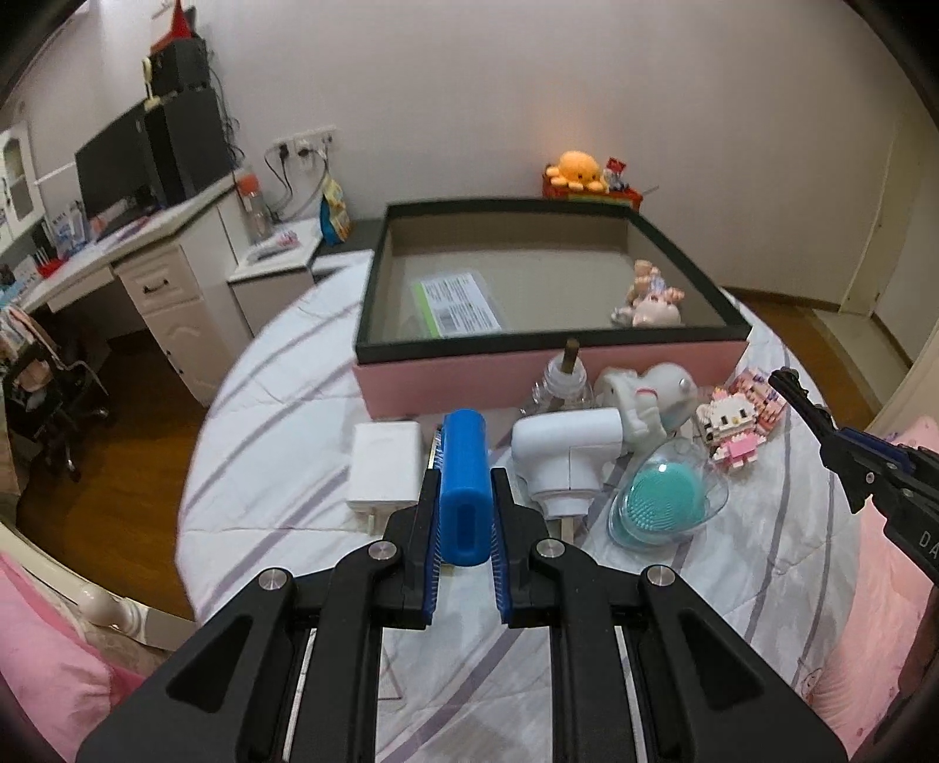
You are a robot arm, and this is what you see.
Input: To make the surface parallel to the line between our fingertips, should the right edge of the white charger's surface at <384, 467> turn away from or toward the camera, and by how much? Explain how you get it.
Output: Normal (right, down, forward): x=0.00, y=-0.67, z=-0.75
Line between the fingertips: x=1.00, y=0.01, z=0.04
Result: Turn it away from the camera by 2°
